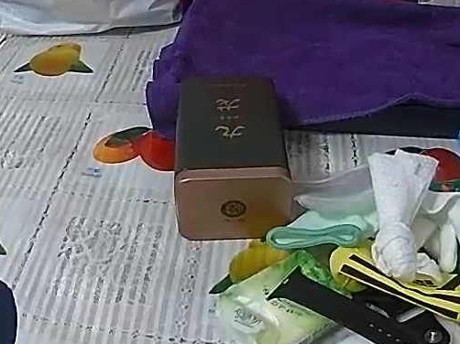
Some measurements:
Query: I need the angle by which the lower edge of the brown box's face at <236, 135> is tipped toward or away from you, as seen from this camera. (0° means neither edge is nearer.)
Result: Toward me by 49 degrees.
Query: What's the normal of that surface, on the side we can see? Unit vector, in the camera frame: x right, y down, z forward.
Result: (-0.02, -0.71, -0.70)
